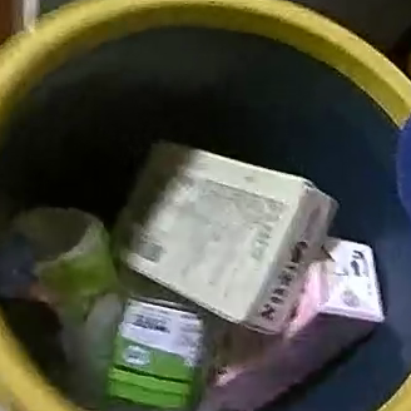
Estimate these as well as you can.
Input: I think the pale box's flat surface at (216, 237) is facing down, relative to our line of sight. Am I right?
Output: Nope
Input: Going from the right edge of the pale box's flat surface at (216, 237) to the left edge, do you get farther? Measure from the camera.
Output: Yep
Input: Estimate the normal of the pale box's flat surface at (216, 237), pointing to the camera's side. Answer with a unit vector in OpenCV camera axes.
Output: [-0.67, -0.26, -0.69]
